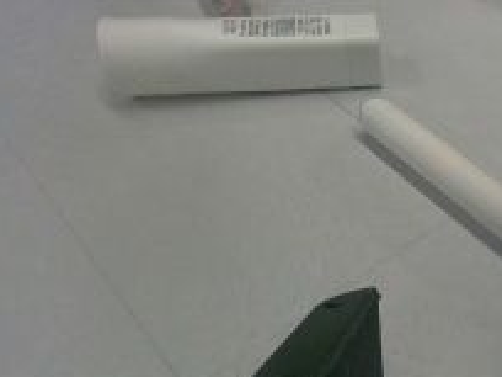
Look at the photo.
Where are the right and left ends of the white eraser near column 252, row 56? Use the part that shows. column 380, row 54 and column 102, row 58
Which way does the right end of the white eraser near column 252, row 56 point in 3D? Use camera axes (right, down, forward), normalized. x=0.98, y=-0.11, z=-0.19
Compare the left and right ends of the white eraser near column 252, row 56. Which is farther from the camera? Left.
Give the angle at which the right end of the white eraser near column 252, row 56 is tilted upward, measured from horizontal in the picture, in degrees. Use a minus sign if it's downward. 1
